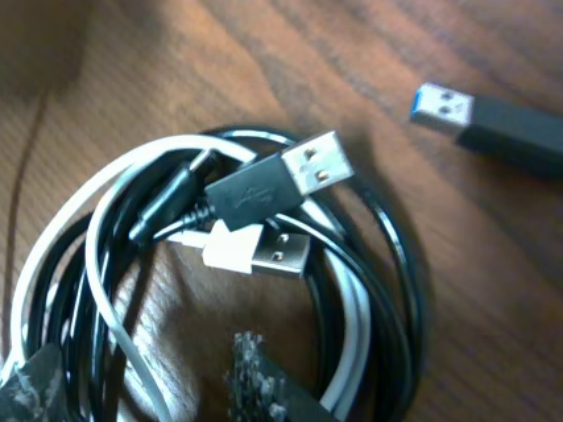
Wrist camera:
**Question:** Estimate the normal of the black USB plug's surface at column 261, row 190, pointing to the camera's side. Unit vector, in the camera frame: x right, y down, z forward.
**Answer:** [-0.04, 0.26, -0.96]

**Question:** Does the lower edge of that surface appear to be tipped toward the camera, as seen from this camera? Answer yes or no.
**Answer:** No

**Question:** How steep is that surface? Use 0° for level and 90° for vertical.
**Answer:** 27°

